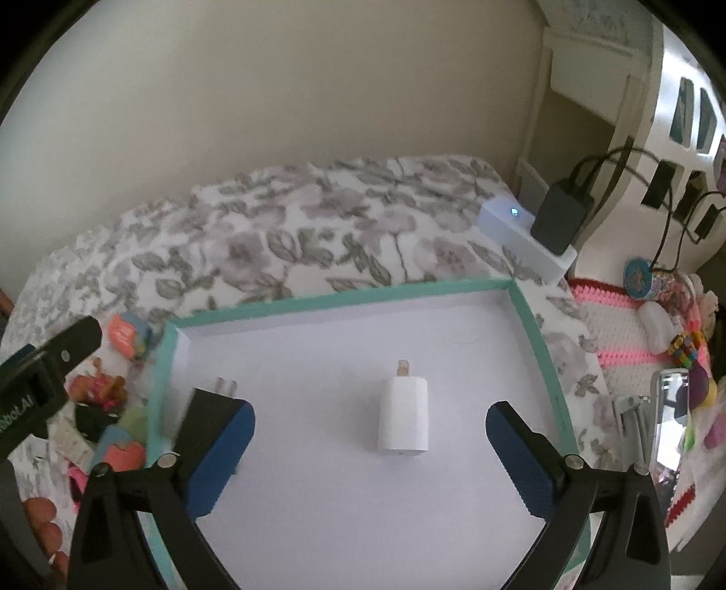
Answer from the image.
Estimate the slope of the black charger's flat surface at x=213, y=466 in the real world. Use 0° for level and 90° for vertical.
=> 86°.
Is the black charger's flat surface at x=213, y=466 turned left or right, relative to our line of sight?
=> Right.
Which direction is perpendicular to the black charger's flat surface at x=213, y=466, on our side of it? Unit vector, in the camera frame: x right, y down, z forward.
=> x=0.99, y=-0.05, z=-0.10
